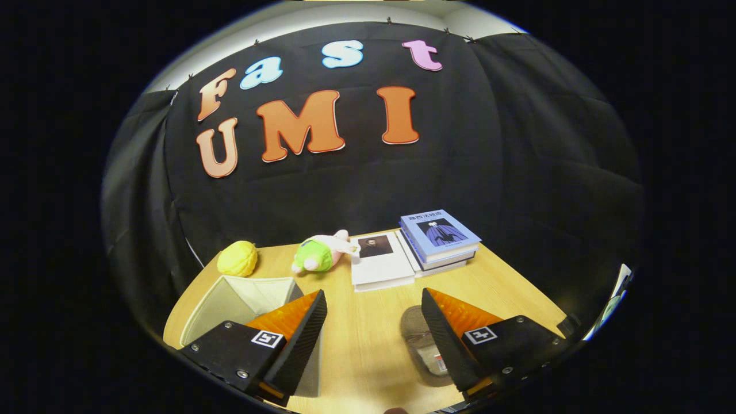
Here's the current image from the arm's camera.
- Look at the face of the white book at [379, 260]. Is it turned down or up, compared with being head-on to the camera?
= up
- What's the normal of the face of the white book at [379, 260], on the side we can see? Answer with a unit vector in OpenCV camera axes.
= (-0.12, -0.93, -0.36)
